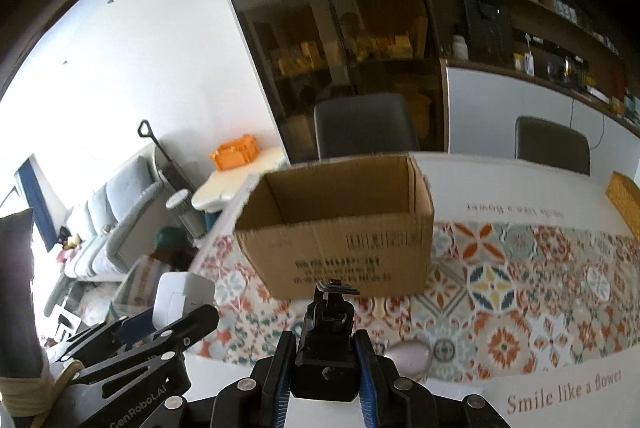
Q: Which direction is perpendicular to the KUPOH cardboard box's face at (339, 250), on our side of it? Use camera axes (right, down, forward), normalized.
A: x=-0.12, y=0.64, z=-0.76
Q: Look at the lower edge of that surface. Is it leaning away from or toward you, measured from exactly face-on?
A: away
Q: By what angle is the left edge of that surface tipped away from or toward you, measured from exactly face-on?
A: away by 6 degrees
